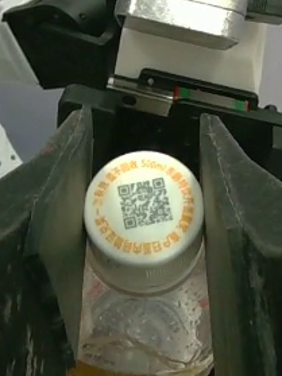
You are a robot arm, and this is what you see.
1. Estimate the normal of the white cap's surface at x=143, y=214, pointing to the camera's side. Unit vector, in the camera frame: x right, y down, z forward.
[-0.07, -0.46, -0.88]
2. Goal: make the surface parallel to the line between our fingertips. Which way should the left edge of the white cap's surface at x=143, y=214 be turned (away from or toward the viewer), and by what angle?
0°
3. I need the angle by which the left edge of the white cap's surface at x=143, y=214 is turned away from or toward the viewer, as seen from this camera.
Away from the viewer by 4°
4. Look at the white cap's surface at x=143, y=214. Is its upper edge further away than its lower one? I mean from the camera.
Yes
